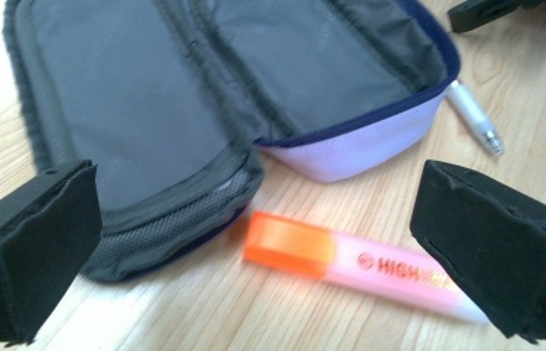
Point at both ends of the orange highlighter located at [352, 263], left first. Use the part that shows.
[247, 233] and [490, 304]
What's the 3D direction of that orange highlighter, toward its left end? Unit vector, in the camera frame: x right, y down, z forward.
(-0.96, -0.27, -0.06)
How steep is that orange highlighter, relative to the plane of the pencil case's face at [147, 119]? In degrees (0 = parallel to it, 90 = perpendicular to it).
8 degrees
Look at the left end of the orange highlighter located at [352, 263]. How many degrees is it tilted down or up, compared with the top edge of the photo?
16 degrees up
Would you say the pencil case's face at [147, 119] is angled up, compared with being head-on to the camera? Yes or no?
yes
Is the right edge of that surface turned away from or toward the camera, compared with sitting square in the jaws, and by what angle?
5 degrees toward
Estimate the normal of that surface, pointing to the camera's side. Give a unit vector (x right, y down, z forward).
(0.01, -0.36, -0.93)
